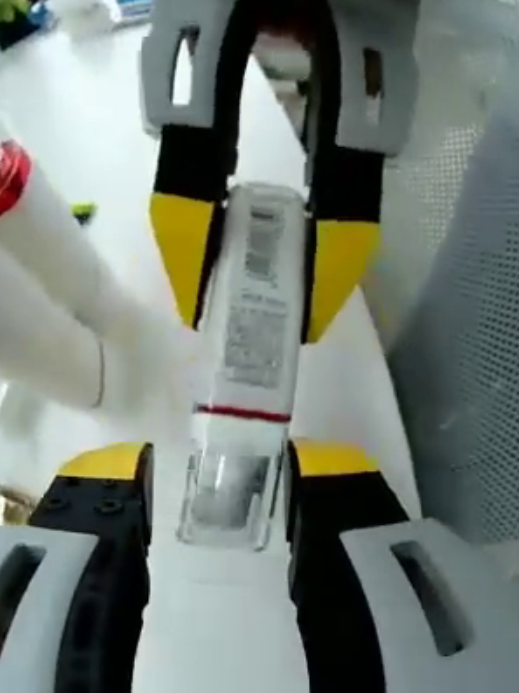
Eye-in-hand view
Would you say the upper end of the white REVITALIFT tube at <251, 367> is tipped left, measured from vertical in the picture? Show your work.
Ends: upper <272, 184>; lower <220, 547>
Result: No
